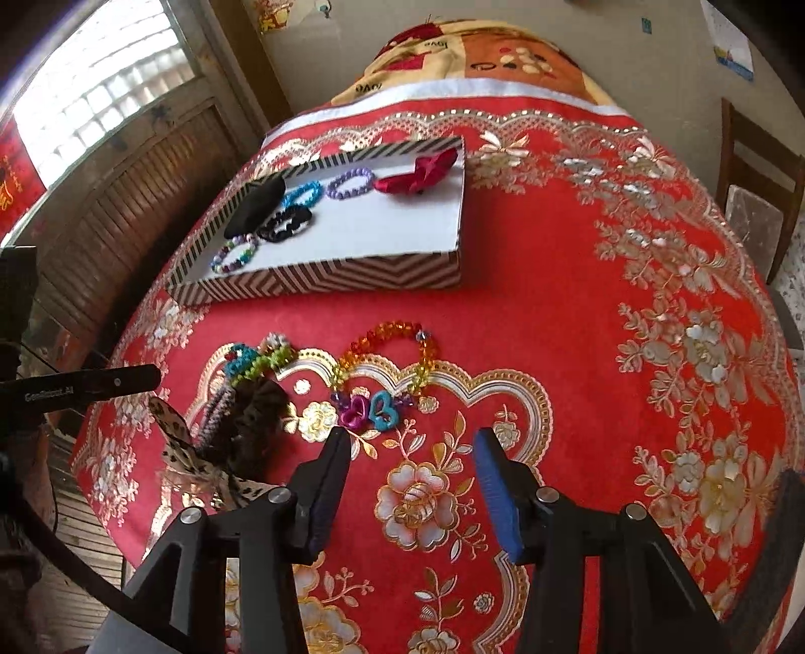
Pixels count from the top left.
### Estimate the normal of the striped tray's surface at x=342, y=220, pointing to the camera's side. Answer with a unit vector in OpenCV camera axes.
(-0.21, -0.55, -0.81)

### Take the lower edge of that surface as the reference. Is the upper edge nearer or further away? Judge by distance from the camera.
Further away

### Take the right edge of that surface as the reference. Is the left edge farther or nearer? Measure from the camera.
Farther

